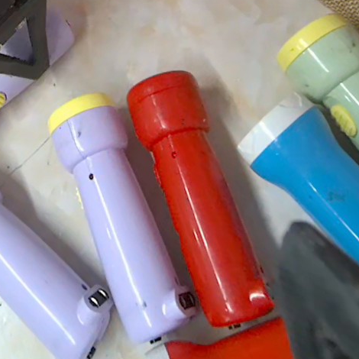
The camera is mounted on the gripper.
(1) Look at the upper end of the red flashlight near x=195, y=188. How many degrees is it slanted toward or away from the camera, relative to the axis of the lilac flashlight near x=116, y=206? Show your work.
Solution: Ends: upper x=157, y=75; lower x=241, y=323
Axis, lower to upper (right, down, forward): (-0.29, -0.94, 0.17)
Other ends: upper x=77, y=98; lower x=161, y=336
Other axis, lower to upper: (-0.39, -0.90, 0.18)
Result: 0°.
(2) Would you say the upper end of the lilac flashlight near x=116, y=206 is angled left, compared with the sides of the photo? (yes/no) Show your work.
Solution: Ends: upper x=77, y=98; lower x=161, y=336
Result: Yes.
